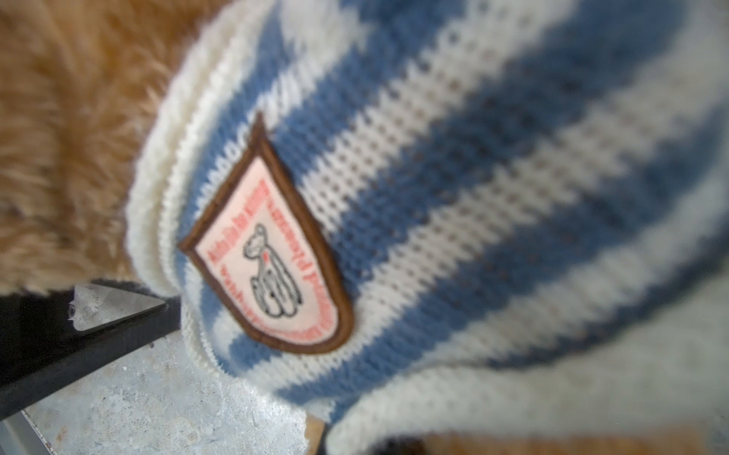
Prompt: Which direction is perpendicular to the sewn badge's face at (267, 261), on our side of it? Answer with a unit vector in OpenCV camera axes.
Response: x=-0.34, y=0.26, z=-0.91

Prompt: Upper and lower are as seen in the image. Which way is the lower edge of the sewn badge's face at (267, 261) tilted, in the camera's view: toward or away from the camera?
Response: away

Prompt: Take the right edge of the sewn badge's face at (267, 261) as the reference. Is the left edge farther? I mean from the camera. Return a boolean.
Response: true

